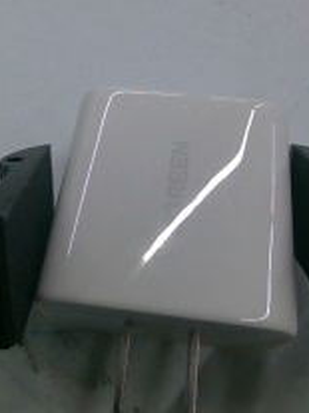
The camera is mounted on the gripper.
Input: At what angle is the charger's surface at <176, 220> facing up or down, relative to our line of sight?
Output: 20° up
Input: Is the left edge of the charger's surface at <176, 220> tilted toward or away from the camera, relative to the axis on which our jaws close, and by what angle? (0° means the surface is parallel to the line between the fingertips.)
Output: 2° away
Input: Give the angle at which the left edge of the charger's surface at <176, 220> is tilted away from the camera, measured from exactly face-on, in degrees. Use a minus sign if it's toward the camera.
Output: -4
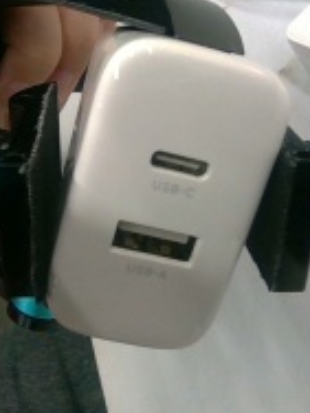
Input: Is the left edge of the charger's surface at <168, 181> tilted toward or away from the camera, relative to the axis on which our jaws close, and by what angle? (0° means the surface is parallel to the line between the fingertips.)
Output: 1° toward
